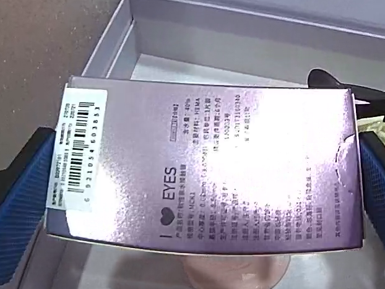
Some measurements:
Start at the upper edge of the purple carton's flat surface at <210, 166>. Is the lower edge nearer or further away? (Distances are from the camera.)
nearer

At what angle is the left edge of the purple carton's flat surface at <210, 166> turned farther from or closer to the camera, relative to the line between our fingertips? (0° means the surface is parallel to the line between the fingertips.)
0°

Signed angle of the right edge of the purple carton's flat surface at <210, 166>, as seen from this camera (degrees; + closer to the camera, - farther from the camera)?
-2

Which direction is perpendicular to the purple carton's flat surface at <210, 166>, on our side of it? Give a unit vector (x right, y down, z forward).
[0.00, -0.24, -0.97]

